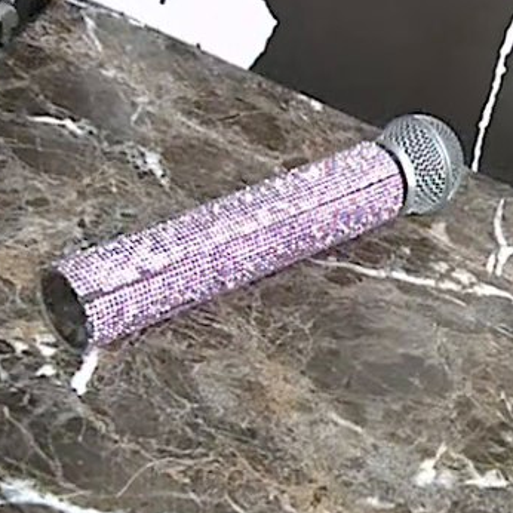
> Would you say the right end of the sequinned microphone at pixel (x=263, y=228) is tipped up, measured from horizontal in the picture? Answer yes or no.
yes
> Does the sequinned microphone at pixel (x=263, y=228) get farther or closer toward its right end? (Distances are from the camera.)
farther
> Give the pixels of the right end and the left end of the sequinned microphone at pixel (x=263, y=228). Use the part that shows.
(x=459, y=145) and (x=51, y=318)
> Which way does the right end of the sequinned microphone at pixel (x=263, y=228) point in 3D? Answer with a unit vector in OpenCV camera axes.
x=0.76, y=-0.33, z=0.56
